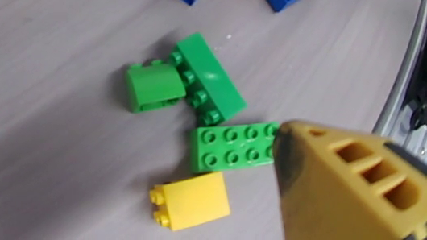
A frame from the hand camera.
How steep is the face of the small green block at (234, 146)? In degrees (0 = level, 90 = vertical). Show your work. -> Normal (right, down, forward): (0.33, -0.19, -0.92)
Up: (0.34, -0.16, -0.93)
Result: 2 degrees
